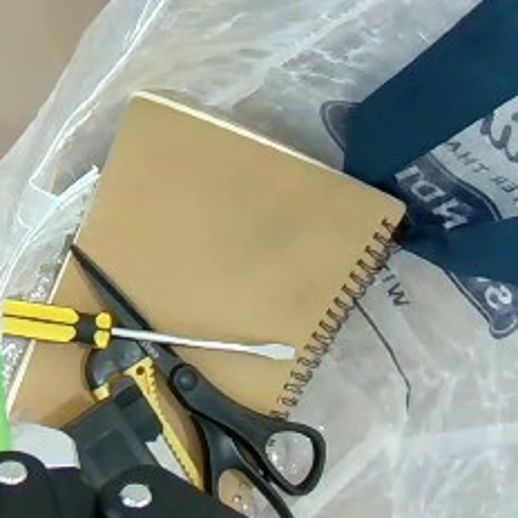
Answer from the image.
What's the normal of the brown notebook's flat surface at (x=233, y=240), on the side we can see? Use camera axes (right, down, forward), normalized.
(0.16, 0.44, -0.89)
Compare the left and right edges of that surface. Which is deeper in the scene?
the right edge
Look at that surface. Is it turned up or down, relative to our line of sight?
down
